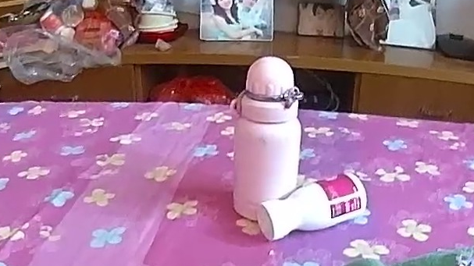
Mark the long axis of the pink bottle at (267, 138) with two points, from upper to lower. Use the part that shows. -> (273, 56) and (260, 220)
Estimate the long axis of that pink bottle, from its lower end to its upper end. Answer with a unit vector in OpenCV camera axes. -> (0.06, -0.96, -0.26)
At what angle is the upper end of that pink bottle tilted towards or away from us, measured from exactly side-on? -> Towards us by 16 deg.
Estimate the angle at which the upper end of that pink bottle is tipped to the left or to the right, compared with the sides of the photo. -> To the right by 5 deg.
